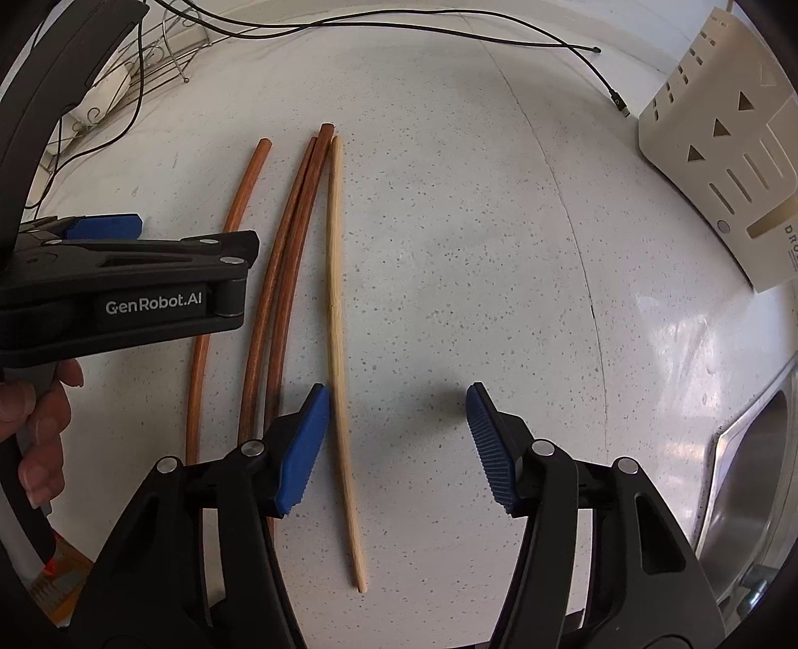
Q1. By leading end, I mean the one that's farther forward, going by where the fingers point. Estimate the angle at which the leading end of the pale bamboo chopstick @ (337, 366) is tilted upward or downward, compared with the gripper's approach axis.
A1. Up by 63 deg.

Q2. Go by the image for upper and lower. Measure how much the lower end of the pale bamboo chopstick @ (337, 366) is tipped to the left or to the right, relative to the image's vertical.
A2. Right by 3 deg.

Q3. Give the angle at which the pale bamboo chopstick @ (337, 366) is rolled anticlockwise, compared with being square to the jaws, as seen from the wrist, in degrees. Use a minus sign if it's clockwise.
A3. 5

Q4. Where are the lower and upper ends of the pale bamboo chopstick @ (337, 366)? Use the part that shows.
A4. (363, 592) and (337, 136)

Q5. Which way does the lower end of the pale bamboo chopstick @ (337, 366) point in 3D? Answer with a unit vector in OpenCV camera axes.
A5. [0.08, 0.98, -0.18]

